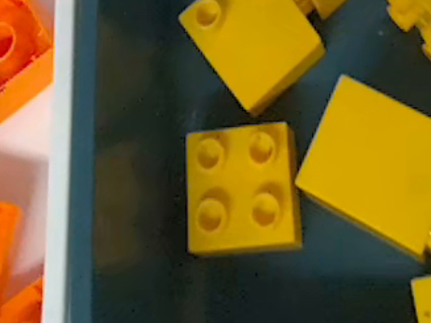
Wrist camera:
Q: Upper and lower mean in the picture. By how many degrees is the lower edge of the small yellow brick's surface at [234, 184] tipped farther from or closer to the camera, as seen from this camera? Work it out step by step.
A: Normal (right, down, forward): x=-0.28, y=-0.12, z=-0.95
Result: 6° closer
